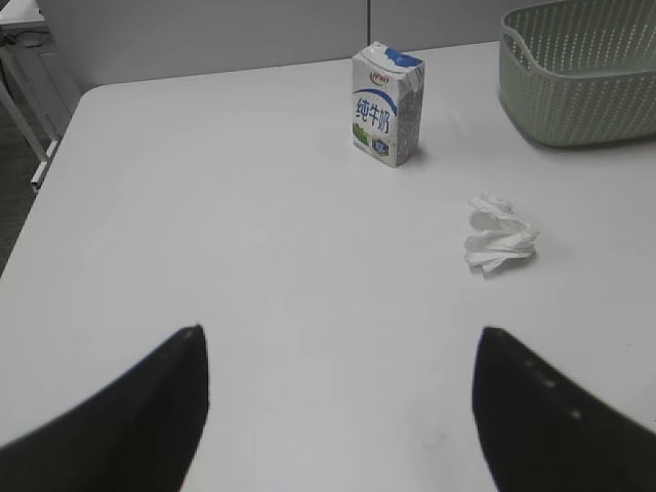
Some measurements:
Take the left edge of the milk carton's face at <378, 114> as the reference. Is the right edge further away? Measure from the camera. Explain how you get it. Normal (right, down, forward): [-0.74, 0.52, -0.42]
Result: no
